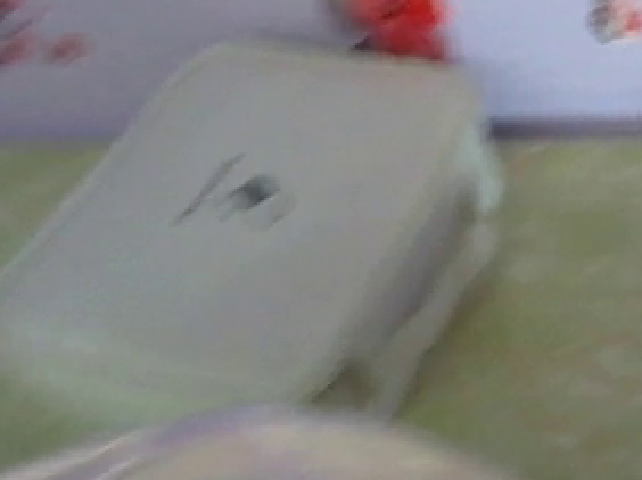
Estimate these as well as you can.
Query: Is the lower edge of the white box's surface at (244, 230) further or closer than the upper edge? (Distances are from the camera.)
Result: closer
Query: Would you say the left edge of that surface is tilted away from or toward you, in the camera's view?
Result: away from me
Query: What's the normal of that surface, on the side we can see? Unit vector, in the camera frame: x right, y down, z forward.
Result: (-0.36, -0.58, -0.72)
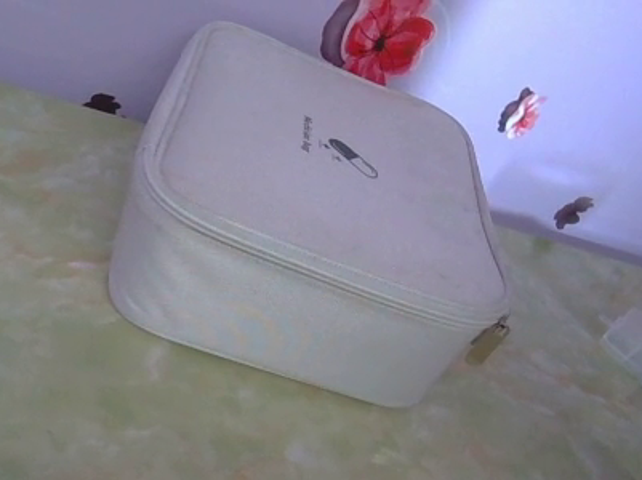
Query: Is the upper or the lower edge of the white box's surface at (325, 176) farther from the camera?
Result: the upper edge
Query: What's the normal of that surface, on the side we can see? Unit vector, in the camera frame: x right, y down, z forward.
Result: (0.42, -0.73, -0.54)
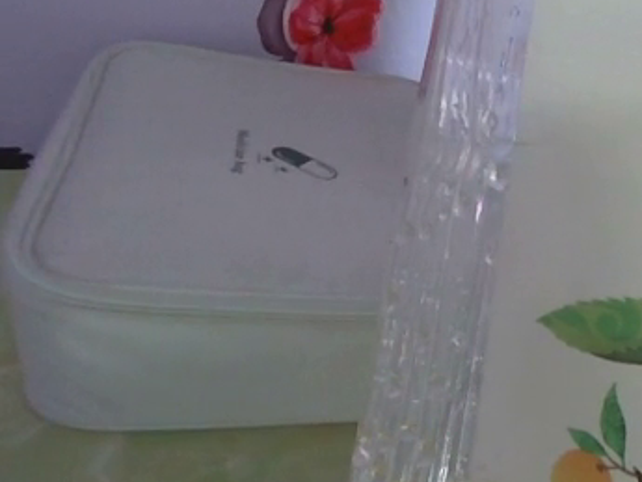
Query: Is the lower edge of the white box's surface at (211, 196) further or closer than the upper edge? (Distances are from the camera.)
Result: closer
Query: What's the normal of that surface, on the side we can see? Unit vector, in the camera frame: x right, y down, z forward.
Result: (0.10, -0.78, -0.61)
